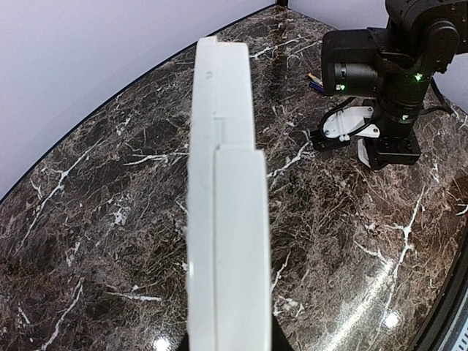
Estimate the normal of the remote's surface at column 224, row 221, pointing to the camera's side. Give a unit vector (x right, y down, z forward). [0.00, -0.30, -0.96]
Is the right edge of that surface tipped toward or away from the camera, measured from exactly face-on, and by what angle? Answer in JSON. {"direction": "toward", "degrees": 2}
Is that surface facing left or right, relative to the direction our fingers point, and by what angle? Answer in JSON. {"direction": "none", "degrees": 0}
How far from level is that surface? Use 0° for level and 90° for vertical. 11 degrees
